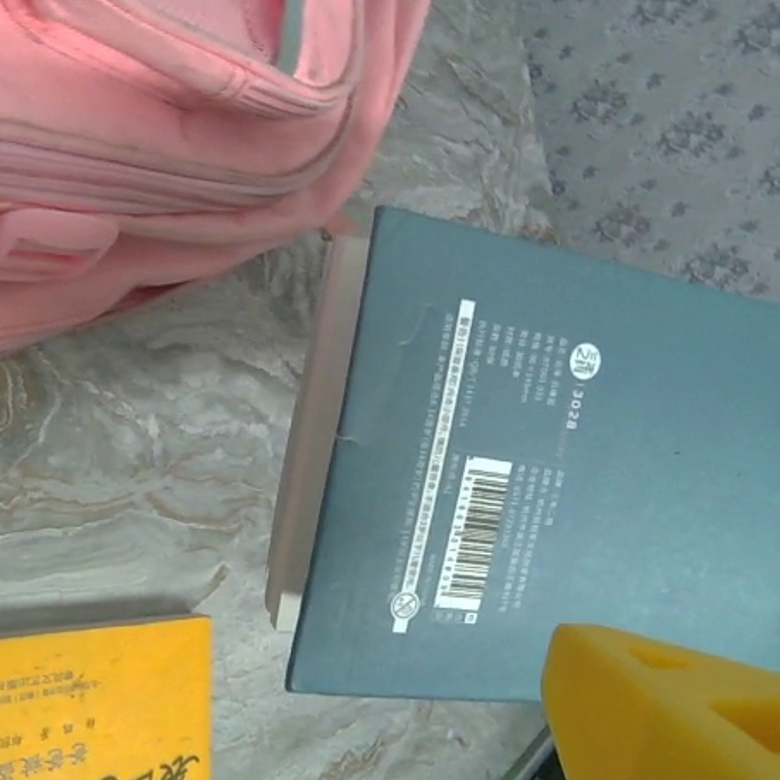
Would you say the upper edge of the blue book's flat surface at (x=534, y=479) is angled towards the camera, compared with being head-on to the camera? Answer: Yes
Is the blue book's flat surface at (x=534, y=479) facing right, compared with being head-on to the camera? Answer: Yes
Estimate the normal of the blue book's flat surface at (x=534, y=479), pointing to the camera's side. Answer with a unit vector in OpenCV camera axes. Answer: [0.42, 0.08, -0.90]
